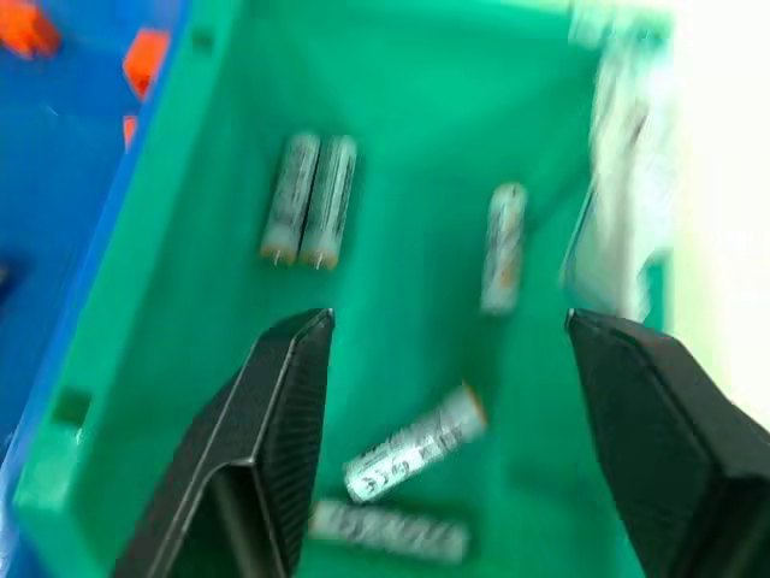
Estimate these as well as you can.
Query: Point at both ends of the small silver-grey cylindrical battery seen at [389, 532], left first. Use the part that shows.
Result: [311, 515] and [469, 549]
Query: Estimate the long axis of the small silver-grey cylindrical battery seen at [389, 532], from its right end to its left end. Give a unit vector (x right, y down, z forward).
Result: [-0.98, -0.21, -0.01]
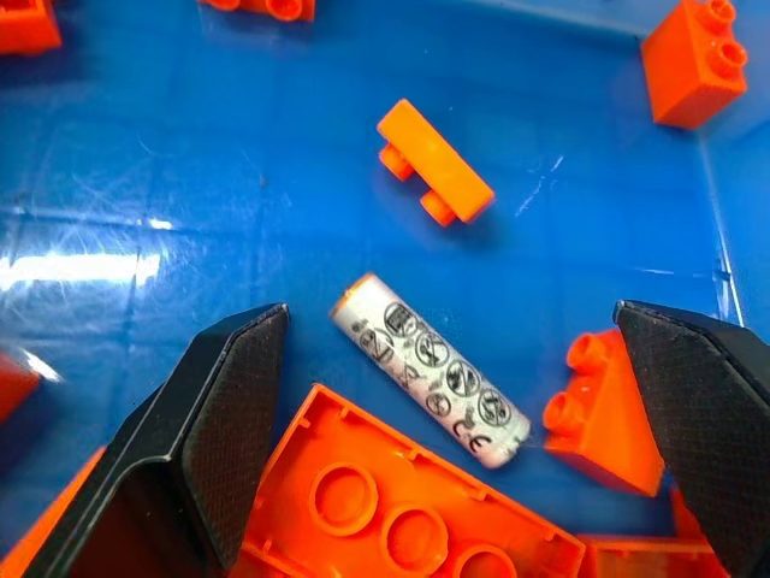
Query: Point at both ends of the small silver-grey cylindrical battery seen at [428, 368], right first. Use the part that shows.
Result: [519, 450] and [344, 293]
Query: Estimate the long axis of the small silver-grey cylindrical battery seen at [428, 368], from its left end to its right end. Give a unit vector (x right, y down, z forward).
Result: [0.75, 0.66, -0.06]
